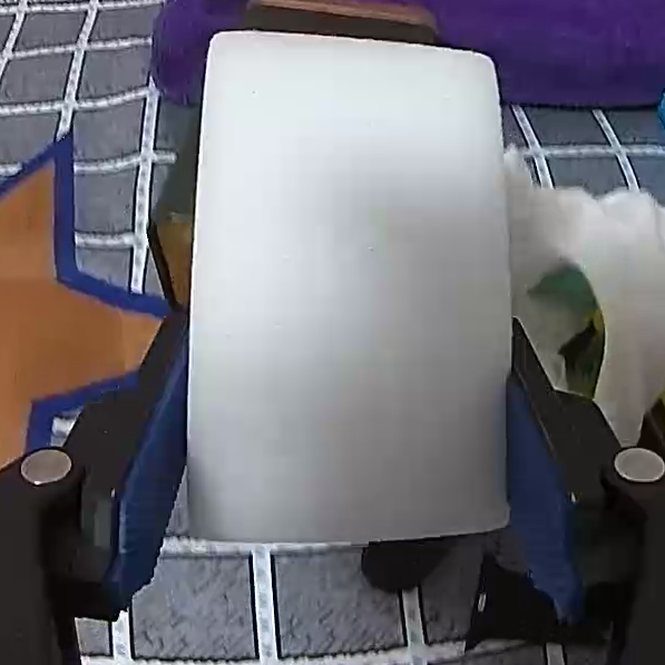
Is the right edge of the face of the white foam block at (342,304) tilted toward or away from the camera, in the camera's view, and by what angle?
Away from the camera by 8 degrees.
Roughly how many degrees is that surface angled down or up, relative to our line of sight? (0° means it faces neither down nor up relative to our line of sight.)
Up by 3 degrees.
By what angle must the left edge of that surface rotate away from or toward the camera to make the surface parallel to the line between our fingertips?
Turn it away from the camera by 7 degrees.
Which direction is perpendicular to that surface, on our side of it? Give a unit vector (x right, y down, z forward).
[0.12, -0.01, -0.99]
